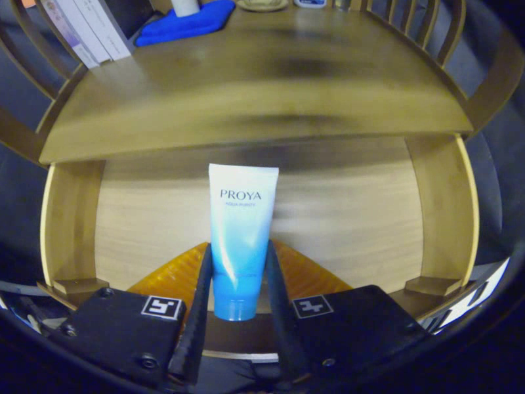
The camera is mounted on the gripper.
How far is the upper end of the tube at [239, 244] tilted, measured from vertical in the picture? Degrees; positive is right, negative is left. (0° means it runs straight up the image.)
3
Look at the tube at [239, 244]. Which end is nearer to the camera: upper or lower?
Upper.
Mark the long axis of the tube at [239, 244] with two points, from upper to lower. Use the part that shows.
[244, 165] and [235, 320]
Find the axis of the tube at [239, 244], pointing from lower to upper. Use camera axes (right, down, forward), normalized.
x=0.05, y=-0.99, z=-0.13
